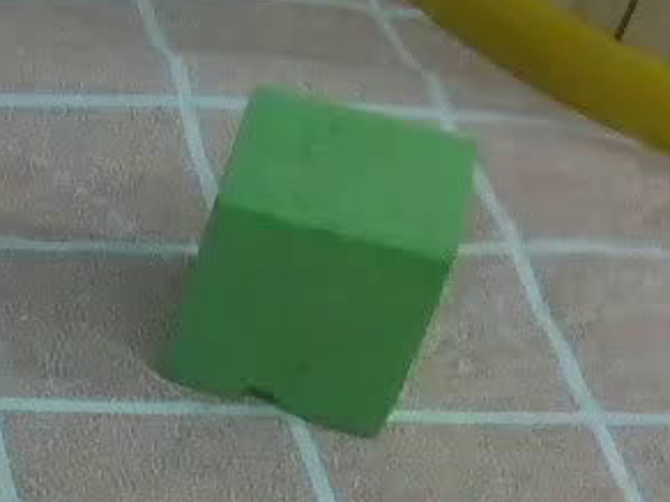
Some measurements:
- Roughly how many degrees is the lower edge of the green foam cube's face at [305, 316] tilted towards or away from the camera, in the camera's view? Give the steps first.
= Normal (right, down, forward): x=-0.11, y=0.54, z=-0.83
Result: Away by 35 degrees.
